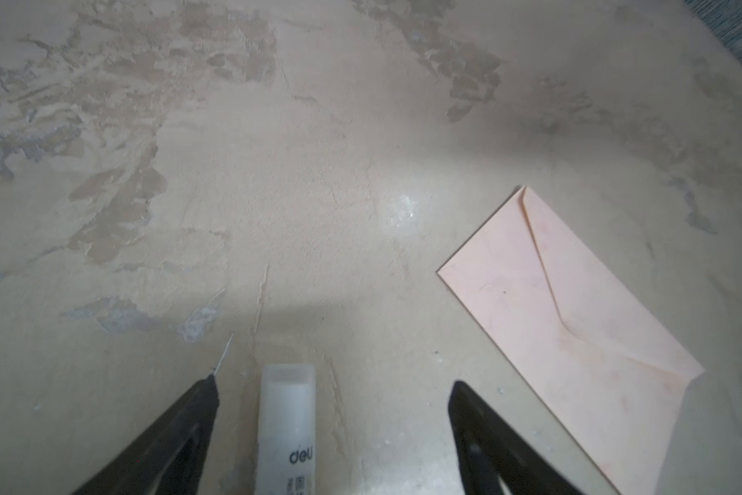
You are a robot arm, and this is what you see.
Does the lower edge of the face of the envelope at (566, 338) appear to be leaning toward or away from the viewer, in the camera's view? Toward.
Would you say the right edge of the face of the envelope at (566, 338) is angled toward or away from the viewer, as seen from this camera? Away.
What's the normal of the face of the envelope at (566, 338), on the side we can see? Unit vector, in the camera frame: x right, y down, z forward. x=0.31, y=-0.35, z=-0.88
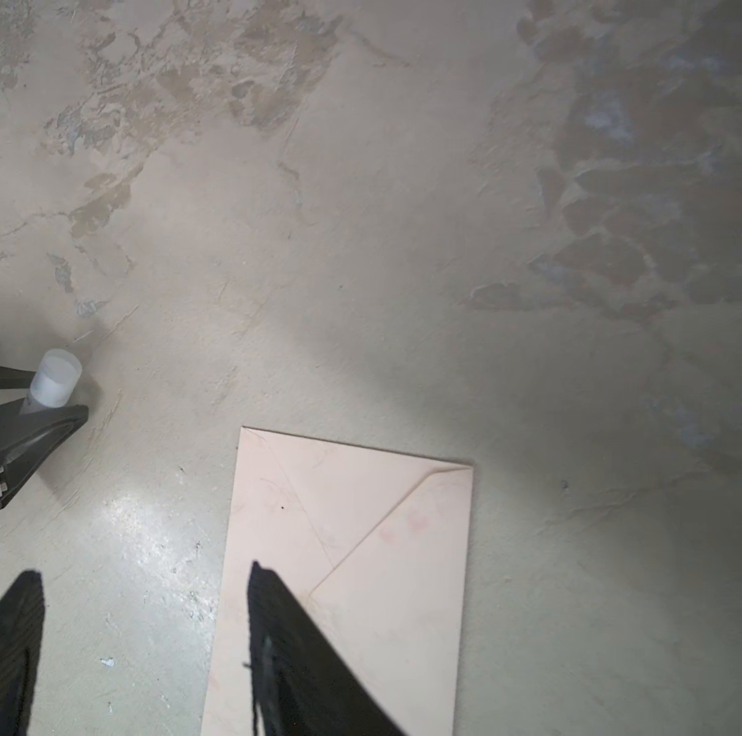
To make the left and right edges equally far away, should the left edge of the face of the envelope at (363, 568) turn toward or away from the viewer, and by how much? 0°.
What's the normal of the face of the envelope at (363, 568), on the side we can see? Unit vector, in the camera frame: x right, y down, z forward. x=0.03, y=-0.15, z=-0.99
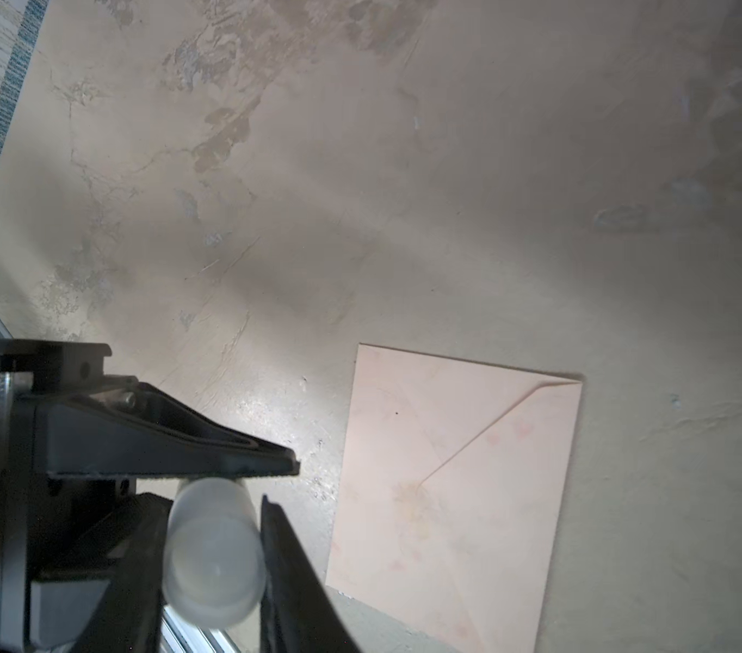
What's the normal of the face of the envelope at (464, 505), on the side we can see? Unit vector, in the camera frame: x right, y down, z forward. x=-0.15, y=0.01, z=-0.99
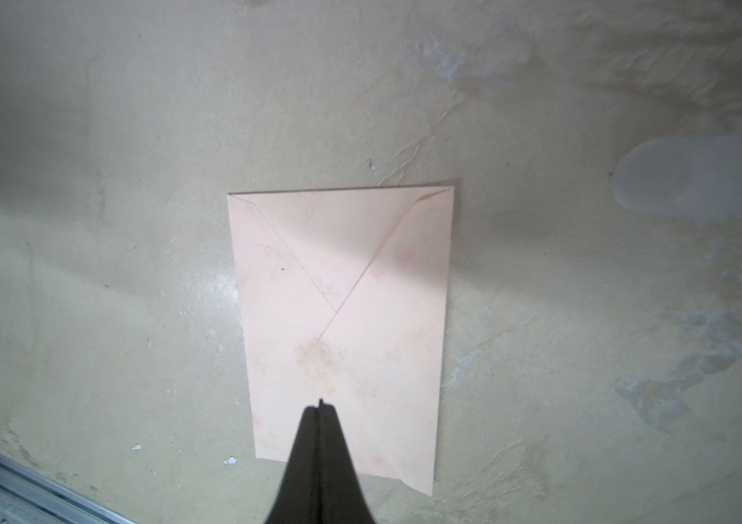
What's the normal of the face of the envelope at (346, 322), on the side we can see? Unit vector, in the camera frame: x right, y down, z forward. x=-0.04, y=0.28, z=-0.96
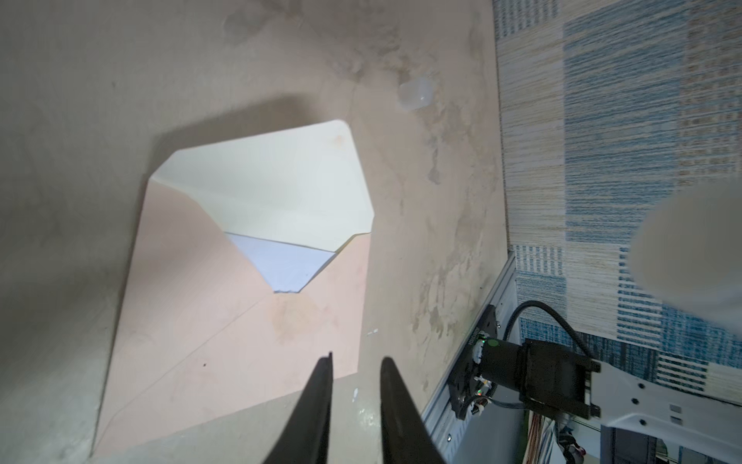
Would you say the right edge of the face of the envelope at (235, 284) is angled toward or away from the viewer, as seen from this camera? Away.
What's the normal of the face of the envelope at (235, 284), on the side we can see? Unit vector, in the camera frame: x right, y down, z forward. x=0.76, y=0.04, z=-0.65
